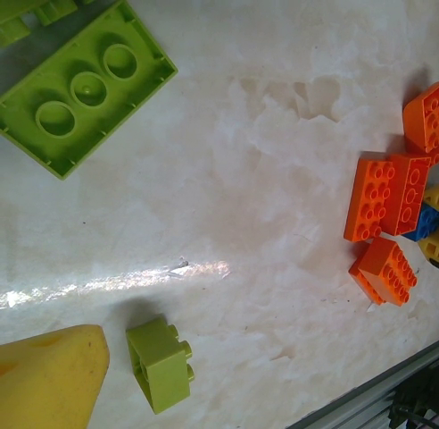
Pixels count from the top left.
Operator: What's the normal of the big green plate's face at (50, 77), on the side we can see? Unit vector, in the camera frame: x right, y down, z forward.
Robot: [0.47, 0.26, -0.84]
